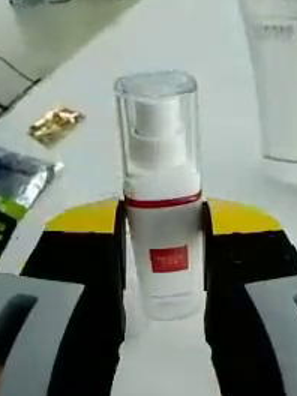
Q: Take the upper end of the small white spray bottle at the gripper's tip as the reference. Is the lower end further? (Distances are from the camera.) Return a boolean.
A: true
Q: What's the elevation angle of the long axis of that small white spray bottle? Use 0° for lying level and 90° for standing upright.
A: 67 degrees
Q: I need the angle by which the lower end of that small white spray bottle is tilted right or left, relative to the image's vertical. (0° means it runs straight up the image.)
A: 6 degrees right
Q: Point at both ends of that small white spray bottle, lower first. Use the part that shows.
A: x=177, y=318 and x=149, y=73
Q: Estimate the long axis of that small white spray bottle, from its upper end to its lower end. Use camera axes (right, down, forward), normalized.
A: x=0.11, y=0.83, z=0.55
